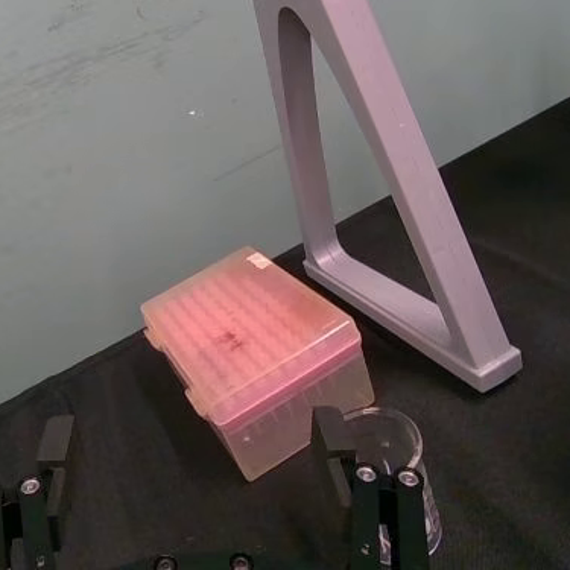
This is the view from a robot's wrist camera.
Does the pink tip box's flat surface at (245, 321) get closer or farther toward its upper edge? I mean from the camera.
Farther
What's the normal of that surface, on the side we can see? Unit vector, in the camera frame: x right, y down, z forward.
x=-0.38, y=-0.78, z=-0.50
